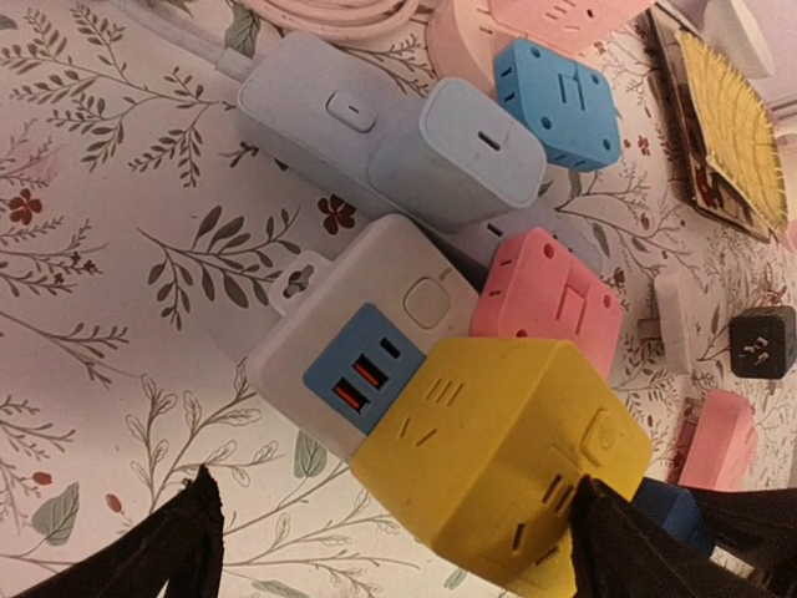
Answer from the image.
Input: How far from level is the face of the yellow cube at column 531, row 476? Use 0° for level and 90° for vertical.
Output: 2 deg
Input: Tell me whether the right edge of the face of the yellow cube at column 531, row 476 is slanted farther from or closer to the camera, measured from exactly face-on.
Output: farther
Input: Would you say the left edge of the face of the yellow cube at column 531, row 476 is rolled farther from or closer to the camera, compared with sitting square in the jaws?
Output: closer
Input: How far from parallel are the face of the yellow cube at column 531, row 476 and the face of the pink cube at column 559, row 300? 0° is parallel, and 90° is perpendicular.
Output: 4 deg
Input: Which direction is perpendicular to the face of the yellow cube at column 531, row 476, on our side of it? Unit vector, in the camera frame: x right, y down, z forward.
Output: x=0.39, y=-0.07, z=-0.92
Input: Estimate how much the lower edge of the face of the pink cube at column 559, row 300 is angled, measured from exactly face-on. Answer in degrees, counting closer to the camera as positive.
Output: 9
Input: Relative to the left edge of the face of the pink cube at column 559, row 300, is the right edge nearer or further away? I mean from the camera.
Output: further away
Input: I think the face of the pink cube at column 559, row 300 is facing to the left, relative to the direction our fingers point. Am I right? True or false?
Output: false
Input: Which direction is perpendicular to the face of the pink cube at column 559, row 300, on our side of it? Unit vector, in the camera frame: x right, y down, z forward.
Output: x=0.44, y=-0.11, z=-0.89
